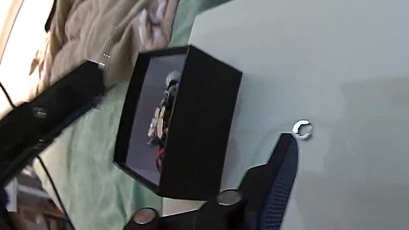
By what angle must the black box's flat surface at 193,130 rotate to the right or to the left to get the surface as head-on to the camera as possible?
turn it to the left by 35 deg
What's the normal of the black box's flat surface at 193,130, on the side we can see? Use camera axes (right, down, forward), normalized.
(0.59, 0.10, -0.80)
